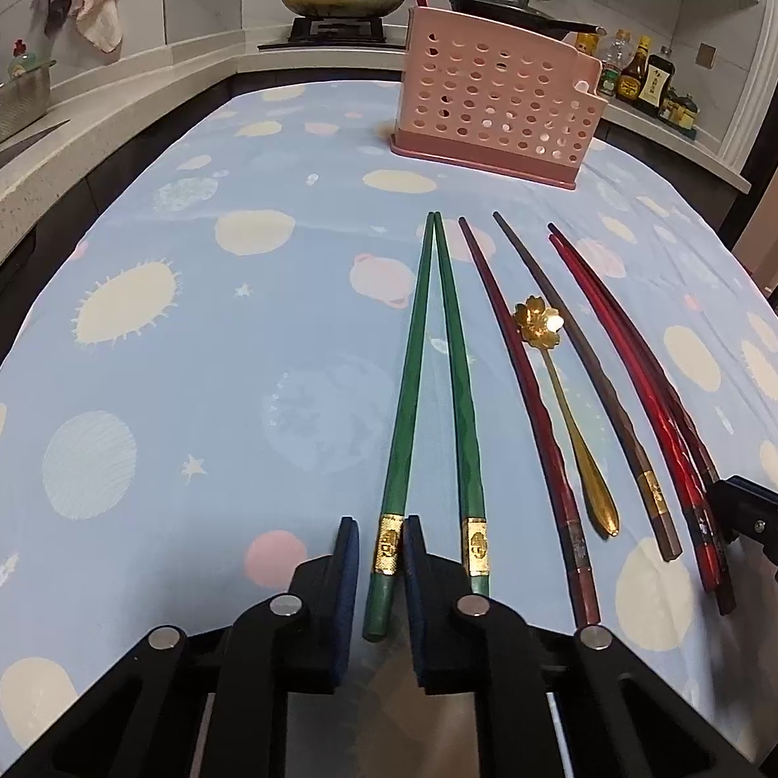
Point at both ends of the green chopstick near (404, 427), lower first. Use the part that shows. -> (373, 641) and (430, 213)
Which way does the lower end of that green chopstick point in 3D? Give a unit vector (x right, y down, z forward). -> [-0.13, 0.79, -0.60]
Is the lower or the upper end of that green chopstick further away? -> Upper
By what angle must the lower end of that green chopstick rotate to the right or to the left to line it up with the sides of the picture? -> Turn it right by 8°
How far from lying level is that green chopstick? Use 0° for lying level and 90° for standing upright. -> 0°
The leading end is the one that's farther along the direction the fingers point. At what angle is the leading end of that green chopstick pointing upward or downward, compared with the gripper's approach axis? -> Up by 42°
